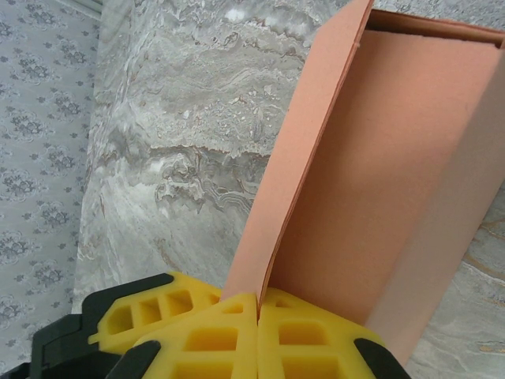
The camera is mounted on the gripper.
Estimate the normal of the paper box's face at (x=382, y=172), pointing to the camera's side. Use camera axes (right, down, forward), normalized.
[-0.34, 0.11, -0.93]

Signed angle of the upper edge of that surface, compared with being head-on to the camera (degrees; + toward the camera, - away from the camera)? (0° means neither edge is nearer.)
3

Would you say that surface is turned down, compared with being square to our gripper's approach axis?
No.

